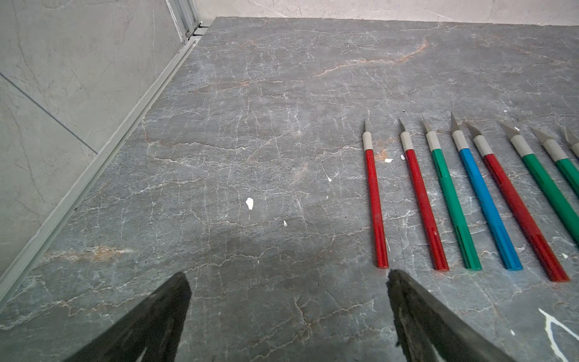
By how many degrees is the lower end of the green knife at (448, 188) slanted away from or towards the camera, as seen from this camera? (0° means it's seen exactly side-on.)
29 deg towards
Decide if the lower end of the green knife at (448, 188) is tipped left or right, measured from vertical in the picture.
right
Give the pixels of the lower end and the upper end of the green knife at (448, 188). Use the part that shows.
(474, 270) and (425, 117)
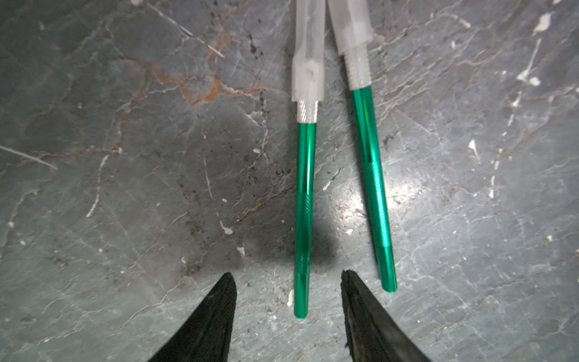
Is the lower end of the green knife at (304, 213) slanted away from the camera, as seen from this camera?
yes
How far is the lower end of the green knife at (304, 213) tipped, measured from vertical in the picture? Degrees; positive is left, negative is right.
2
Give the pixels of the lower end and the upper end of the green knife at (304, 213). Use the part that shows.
(300, 318) and (307, 123)
